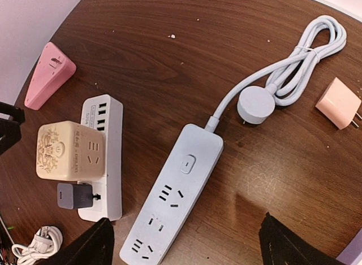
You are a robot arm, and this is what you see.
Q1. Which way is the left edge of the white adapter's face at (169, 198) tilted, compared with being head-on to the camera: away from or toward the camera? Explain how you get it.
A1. Normal (right, down, forward): (-0.28, -0.23, -0.93)
Result: away

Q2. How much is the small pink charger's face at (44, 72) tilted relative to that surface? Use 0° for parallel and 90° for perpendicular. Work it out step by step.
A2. Normal (right, down, forward): (-0.27, -0.21, -0.94)
Other normal: (-0.28, -0.23, -0.93)
Result: 1 degree

